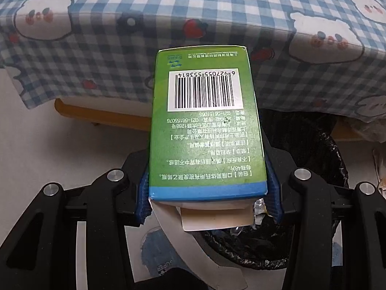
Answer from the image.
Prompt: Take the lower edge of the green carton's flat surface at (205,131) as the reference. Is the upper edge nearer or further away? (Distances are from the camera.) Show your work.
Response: Normal (right, down, forward): (-0.06, -0.25, -0.97)
Result: further away

